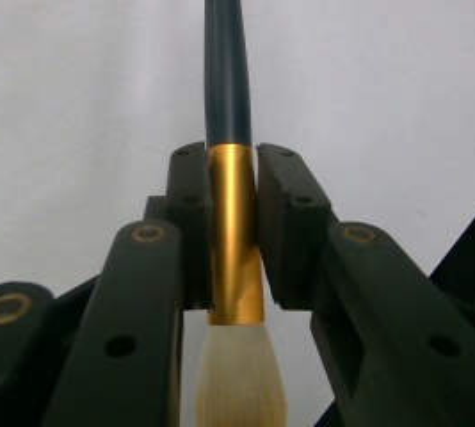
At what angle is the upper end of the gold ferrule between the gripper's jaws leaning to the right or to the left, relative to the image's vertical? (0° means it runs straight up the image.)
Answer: left by 3 degrees
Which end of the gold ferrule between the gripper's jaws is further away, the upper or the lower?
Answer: upper
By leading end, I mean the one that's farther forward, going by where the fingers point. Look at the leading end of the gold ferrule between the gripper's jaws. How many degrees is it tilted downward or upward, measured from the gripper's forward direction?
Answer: up by 57 degrees
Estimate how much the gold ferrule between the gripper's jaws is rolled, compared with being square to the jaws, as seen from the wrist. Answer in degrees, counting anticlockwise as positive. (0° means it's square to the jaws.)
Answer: 3
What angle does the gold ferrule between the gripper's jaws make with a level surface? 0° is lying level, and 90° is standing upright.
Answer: 10 degrees
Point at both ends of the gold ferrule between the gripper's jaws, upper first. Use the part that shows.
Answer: x=230, y=144 and x=240, y=323
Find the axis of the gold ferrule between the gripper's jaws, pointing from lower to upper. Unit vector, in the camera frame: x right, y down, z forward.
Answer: x=-0.06, y=-0.96, z=0.26
